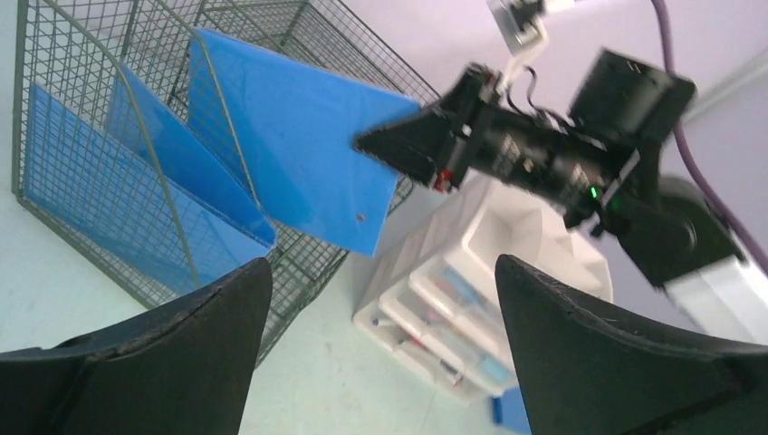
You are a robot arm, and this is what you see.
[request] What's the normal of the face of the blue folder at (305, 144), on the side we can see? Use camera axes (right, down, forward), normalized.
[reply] (-0.27, 0.40, -0.88)
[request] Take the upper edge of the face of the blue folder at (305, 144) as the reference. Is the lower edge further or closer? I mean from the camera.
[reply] Further
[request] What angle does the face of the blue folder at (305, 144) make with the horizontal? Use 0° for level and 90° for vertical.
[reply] 80 degrees
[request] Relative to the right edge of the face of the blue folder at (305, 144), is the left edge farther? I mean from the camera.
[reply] Yes
